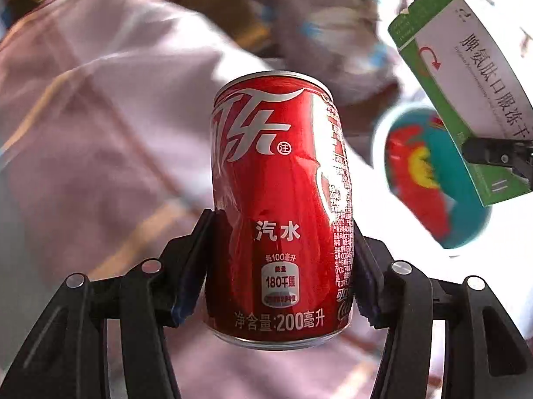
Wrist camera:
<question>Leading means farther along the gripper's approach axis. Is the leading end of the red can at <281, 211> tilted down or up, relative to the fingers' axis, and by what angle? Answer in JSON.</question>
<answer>{"direction": "up", "degrees": 54}</answer>
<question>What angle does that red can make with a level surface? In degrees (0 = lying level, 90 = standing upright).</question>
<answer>7 deg</answer>
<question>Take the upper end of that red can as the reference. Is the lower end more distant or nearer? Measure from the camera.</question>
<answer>nearer</answer>
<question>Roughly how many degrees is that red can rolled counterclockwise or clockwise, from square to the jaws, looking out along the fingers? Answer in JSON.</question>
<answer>{"direction": "counterclockwise", "degrees": 2}</answer>
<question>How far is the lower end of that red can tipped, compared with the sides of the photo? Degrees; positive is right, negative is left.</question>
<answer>2</answer>
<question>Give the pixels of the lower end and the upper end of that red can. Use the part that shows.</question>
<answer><285, 349> and <275, 71></answer>
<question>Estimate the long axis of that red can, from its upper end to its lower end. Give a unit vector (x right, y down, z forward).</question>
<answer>x=0.02, y=0.98, z=-0.17</answer>
